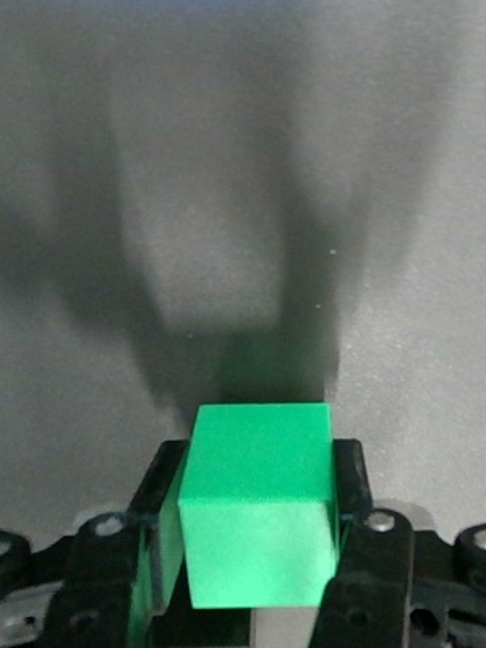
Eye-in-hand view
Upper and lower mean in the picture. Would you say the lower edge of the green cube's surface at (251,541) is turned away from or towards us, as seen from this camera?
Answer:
away
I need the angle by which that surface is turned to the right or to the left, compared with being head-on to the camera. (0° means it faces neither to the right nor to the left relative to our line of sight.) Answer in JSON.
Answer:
{"direction": "left", "degrees": 6}
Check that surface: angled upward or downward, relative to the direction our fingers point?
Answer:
down
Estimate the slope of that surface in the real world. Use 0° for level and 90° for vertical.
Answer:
4°
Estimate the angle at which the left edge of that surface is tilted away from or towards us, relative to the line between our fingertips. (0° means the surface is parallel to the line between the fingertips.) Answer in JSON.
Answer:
{"direction": "away", "degrees": 1}
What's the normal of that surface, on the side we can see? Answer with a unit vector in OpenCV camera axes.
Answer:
(-0.10, 0.48, -0.87)
